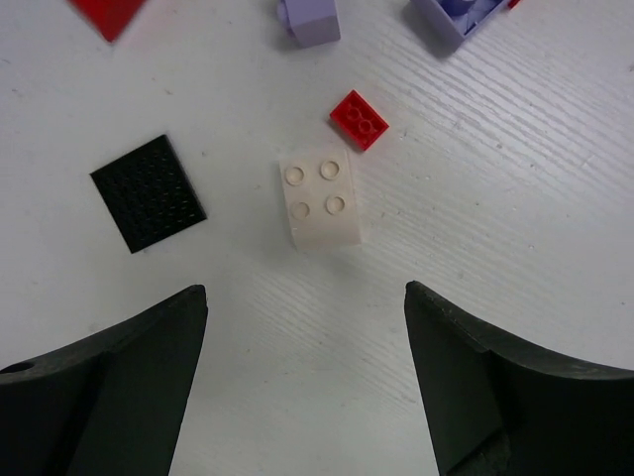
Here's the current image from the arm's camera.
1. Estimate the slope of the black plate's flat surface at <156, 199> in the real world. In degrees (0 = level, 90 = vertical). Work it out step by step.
Normal (right, down, forward): (-0.10, 0.16, -0.98)
Up: (-0.11, 0.19, -0.98)
Result: 2°
